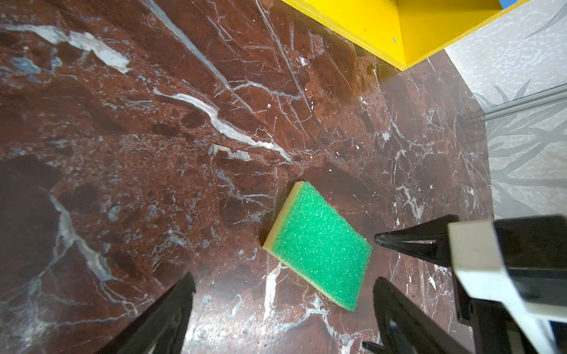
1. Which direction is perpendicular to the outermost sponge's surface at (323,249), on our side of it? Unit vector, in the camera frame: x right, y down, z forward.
(0.52, -0.13, -0.84)
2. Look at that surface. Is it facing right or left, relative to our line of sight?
Right.
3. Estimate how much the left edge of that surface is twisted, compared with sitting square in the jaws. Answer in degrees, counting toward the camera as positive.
30
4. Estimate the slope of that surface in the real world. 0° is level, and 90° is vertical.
2°.
